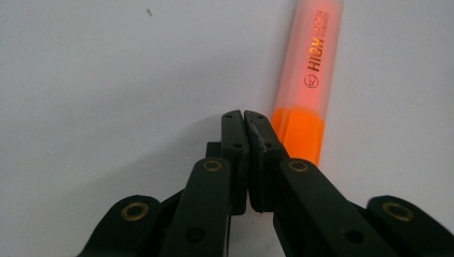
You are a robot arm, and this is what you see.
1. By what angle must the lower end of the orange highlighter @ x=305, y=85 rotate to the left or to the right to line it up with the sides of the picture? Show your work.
Ends: lower x=290, y=160; upper x=321, y=0
Result: Turn it 11 degrees right.
